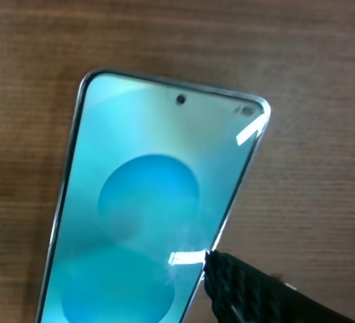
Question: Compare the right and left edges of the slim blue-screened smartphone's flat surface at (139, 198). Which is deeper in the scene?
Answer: The right edge

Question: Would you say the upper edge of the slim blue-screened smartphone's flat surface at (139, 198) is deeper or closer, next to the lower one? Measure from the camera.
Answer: Closer

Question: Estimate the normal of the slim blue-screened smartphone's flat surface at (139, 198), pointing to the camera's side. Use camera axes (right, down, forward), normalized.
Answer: [0.40, 0.34, -0.85]

